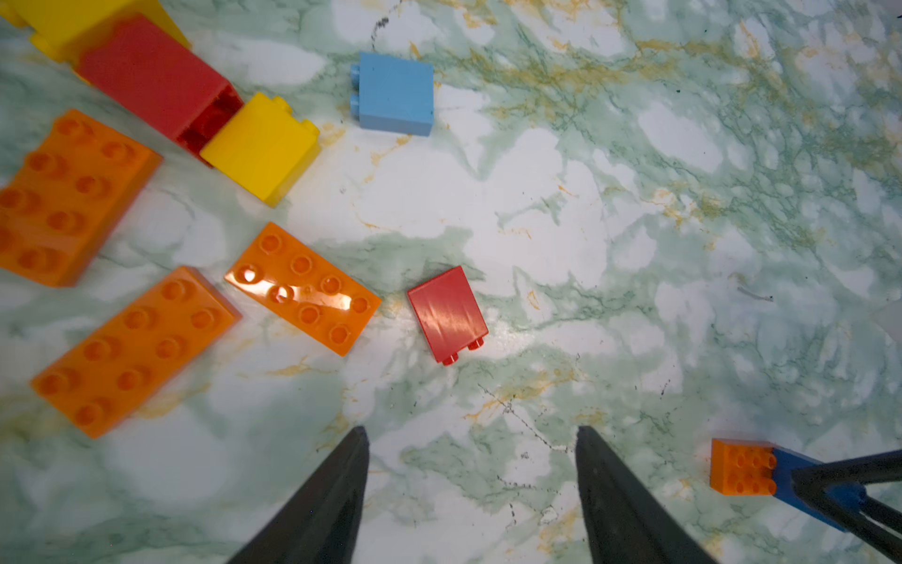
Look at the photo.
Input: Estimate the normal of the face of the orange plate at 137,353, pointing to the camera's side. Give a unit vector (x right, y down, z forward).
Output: x=0.24, y=-0.05, z=-0.97
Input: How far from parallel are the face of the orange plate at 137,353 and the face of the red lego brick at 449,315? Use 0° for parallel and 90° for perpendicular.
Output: 2 deg
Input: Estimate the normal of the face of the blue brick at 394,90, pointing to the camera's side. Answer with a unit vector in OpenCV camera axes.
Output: x=0.25, y=-0.03, z=-0.97
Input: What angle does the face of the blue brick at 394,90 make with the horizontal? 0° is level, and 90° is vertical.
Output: 1 deg
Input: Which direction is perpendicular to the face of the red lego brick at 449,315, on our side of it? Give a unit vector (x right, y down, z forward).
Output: x=0.24, y=-0.02, z=-0.97
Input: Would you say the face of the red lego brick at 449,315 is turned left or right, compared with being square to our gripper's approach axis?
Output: Right
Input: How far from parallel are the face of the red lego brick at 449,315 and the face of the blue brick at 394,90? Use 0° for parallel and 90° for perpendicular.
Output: 1 deg
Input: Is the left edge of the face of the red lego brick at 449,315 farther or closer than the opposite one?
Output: Closer
